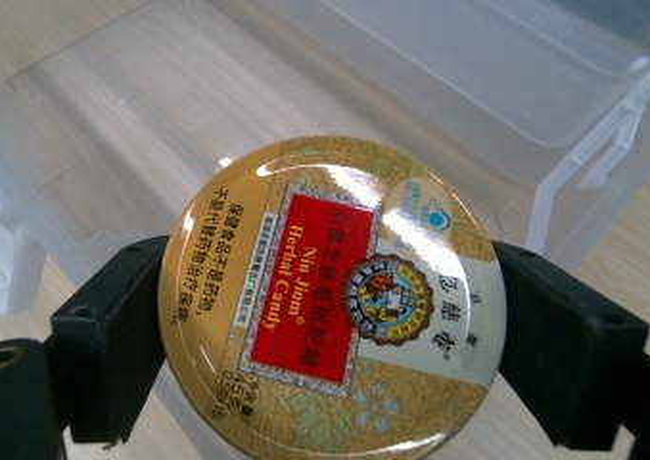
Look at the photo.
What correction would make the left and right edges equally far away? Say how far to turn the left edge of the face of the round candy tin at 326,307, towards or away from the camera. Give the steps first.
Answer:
Normal (right, down, forward): x=0.11, y=-0.31, z=-0.95
Result: Turn it 7° away from the camera
